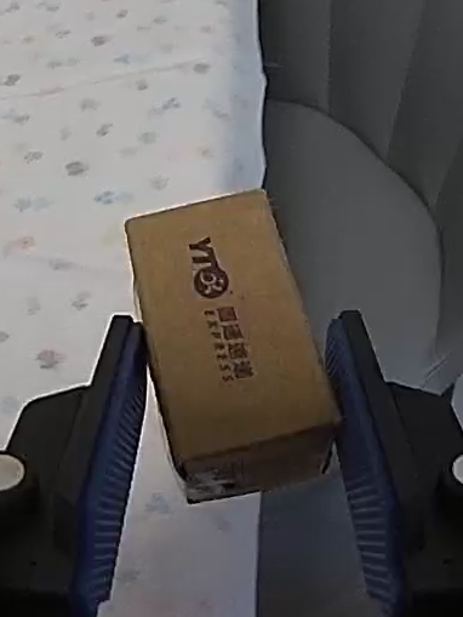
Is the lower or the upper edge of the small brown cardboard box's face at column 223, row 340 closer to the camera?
Lower
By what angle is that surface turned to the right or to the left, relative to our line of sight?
6 degrees left
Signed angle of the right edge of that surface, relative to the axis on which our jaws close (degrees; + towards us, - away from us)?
5
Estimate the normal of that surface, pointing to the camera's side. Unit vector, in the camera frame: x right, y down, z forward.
(-0.08, -0.45, -0.89)
